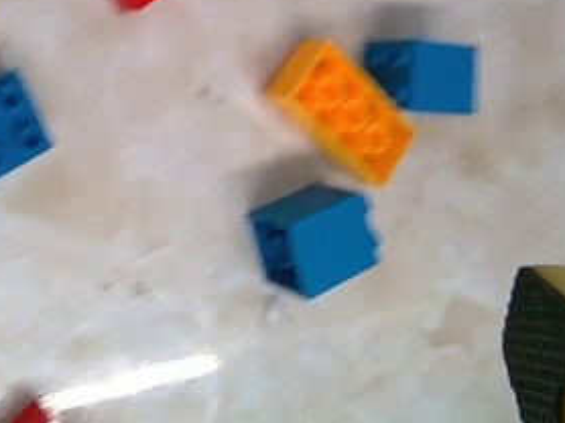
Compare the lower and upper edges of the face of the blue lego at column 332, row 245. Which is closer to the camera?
the upper edge

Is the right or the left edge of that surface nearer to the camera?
the left edge

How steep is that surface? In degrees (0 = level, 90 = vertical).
1°

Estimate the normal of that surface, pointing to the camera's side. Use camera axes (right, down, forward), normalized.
[0.55, 0.14, -0.83]

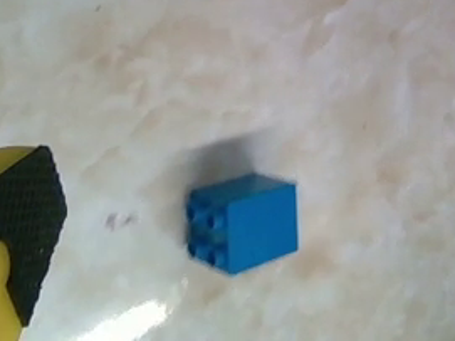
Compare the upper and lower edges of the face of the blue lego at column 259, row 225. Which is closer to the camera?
the upper edge

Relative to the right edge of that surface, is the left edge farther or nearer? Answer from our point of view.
nearer

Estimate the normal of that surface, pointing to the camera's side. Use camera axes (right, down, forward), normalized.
[0.55, 0.17, -0.82]

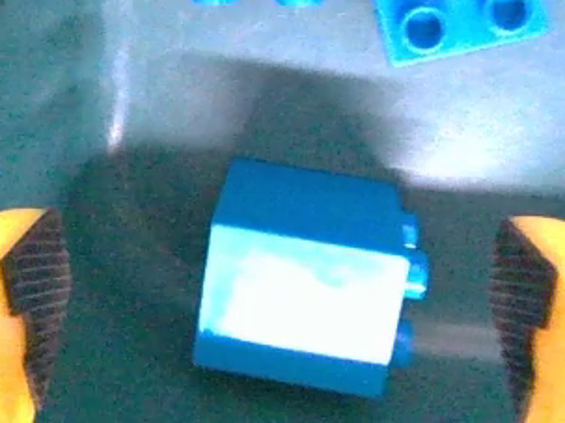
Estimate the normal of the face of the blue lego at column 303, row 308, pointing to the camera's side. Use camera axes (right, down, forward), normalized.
[-0.06, 0.43, -0.90]

